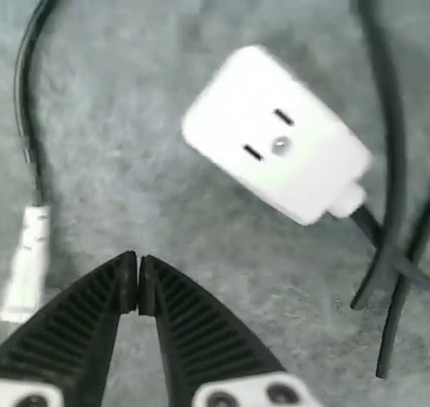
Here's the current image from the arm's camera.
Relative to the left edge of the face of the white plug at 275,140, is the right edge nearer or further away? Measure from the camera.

further away

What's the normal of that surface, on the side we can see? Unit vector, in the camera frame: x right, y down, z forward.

[0.14, 0.36, -0.92]

